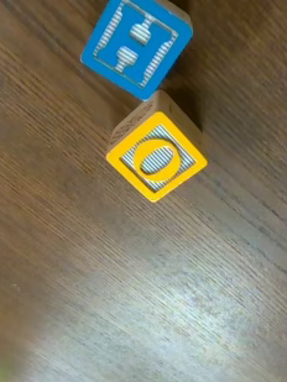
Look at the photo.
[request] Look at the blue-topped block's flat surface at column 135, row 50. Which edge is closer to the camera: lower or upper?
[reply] upper
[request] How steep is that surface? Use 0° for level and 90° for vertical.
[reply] 0 degrees
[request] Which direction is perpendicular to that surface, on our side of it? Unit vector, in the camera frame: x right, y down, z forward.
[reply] [-0.05, 0.49, -0.87]
